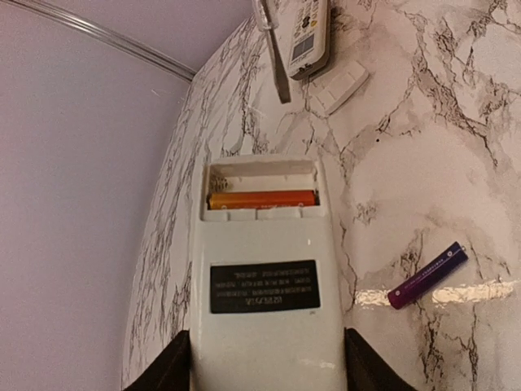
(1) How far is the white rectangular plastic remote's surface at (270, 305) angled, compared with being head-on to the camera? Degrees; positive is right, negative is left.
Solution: -1
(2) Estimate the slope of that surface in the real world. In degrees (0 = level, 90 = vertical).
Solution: 49°
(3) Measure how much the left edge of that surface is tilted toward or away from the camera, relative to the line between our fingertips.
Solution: 0°
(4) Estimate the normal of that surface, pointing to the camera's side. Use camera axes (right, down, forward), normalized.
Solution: x=-0.05, y=-0.50, z=-0.87
